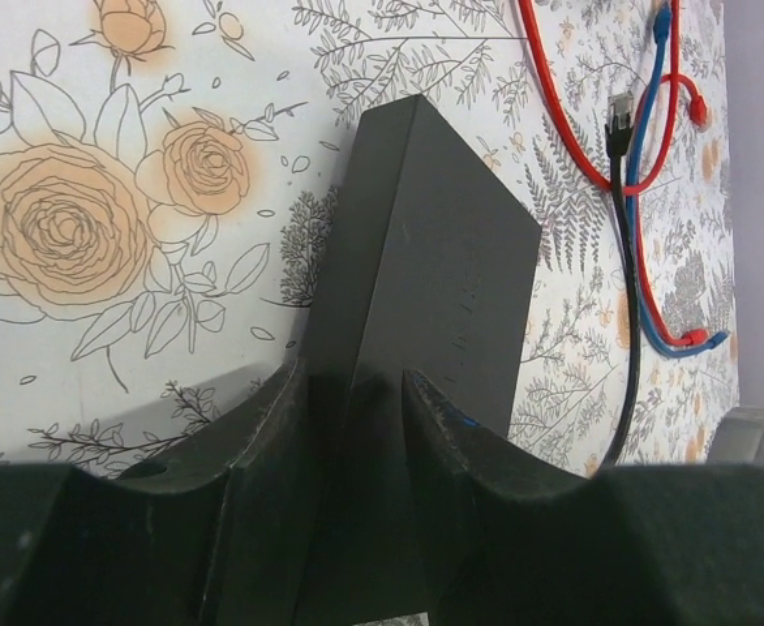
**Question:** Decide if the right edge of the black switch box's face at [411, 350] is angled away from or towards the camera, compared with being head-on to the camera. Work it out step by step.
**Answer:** Normal (right, down, forward): [0.77, 0.02, -0.64]
Result: away

